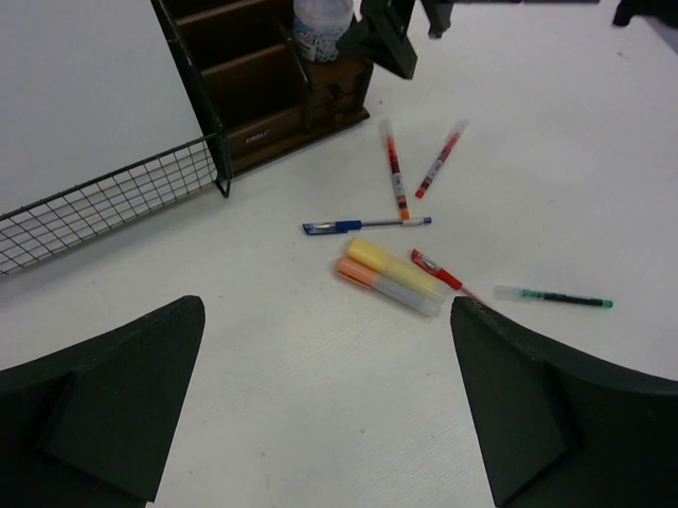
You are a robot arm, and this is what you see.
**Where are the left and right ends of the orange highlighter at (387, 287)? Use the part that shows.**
(337, 263) and (440, 312)

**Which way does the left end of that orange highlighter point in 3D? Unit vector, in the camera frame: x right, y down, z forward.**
[-0.90, -0.43, 0.00]

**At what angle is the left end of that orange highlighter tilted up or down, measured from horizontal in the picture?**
Up by 26°

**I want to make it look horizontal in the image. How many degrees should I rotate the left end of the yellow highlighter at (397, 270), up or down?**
Turn it down by 27°

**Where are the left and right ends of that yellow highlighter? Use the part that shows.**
(348, 245) and (446, 295)

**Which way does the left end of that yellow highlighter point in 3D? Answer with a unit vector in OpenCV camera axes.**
[-0.89, -0.45, -0.03]

